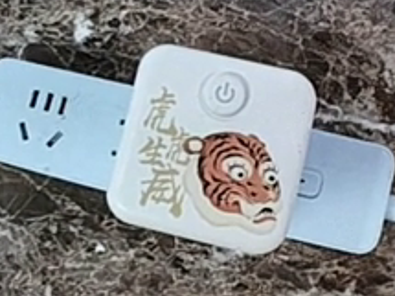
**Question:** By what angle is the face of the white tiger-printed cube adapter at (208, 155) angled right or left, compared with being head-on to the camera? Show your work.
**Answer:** Normal (right, down, forward): x=-0.01, y=-0.11, z=-0.99
Result: 0 deg

